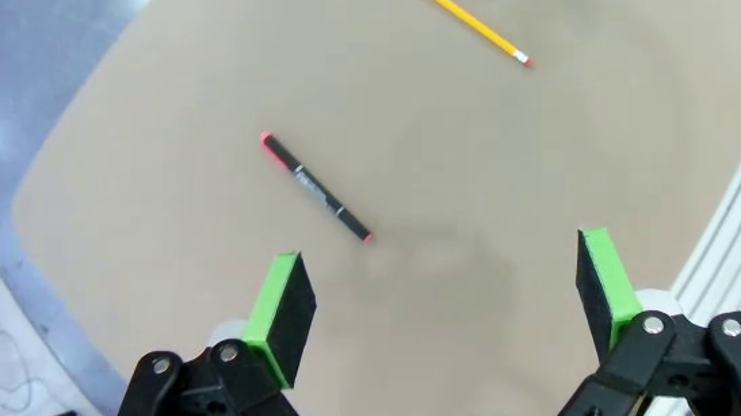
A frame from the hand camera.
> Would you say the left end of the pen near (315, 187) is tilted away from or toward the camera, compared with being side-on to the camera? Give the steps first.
Ends: left (261, 133); right (371, 239)
Axis, right to left (right, down, forward): [-0.73, -0.67, 0.16]
Result: away from the camera
